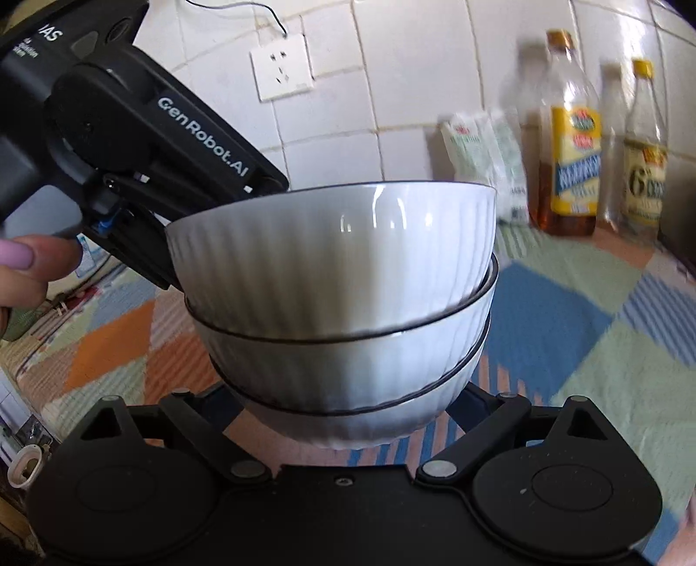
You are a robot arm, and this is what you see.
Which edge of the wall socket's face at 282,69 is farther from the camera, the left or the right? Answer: Left.
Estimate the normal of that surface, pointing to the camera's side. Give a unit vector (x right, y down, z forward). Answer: x=-0.28, y=0.52, z=-0.81
